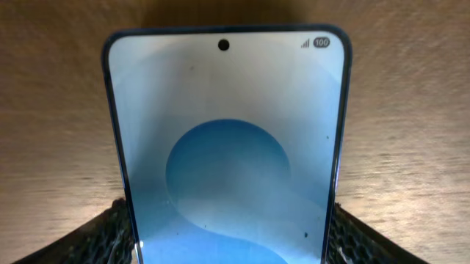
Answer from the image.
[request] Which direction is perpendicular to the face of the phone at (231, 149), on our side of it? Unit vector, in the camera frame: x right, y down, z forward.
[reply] [-0.01, 0.30, -0.95]
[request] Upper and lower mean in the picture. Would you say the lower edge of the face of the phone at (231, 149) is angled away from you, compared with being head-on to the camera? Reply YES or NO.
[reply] YES
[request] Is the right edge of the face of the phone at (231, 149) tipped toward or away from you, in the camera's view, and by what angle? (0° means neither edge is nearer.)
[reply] Toward by 2°
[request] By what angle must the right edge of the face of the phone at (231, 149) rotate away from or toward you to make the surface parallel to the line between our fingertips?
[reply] Turn it away from me by 1°
